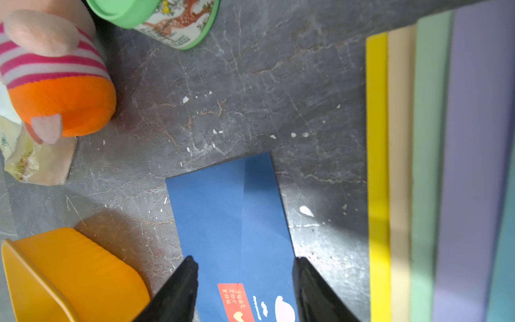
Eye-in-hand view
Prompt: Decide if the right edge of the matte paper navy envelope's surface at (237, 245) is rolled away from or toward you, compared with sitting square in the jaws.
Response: toward

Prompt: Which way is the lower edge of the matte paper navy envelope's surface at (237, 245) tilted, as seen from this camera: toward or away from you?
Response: away

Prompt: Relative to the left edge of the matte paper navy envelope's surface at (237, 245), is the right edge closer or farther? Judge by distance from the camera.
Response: closer

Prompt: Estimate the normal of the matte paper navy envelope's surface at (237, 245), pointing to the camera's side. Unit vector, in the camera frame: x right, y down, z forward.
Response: (-0.40, 0.14, -0.90)

